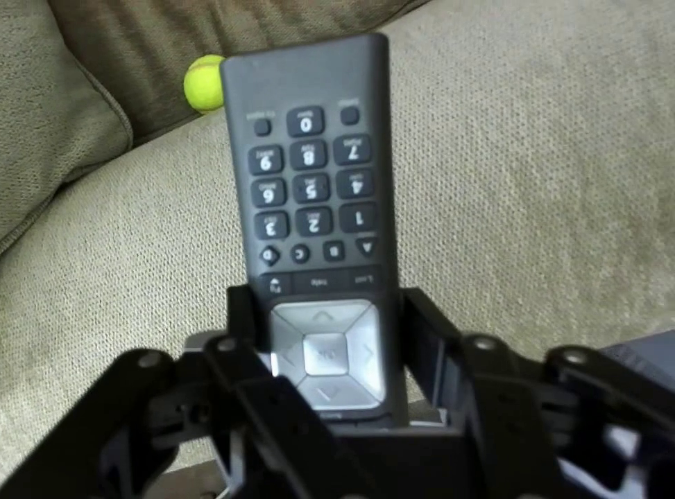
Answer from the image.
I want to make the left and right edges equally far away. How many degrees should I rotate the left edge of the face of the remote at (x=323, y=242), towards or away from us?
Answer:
Turn it towards us by 1°.
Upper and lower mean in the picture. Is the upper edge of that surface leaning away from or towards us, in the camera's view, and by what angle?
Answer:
Towards by 5°.
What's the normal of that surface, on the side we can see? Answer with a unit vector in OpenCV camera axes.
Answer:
x=0.01, y=0.10, z=-0.99
